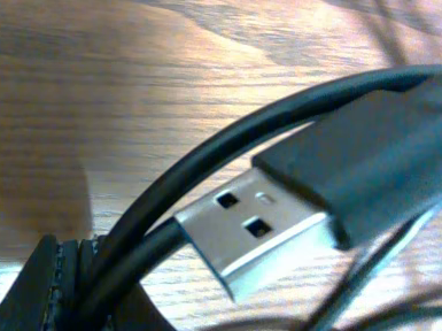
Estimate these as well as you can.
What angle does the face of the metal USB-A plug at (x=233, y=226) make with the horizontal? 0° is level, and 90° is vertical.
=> 68°
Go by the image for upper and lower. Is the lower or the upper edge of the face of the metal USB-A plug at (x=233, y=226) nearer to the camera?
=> the lower edge
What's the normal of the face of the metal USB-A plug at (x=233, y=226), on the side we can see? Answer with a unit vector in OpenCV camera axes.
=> [-0.14, -0.65, -0.74]
